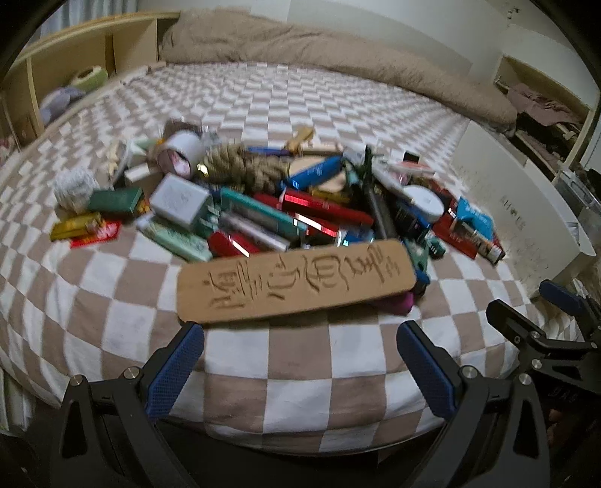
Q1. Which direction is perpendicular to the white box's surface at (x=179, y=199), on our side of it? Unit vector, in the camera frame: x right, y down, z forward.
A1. (0.22, -0.26, -0.94)

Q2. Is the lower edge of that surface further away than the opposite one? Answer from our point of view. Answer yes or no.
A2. no

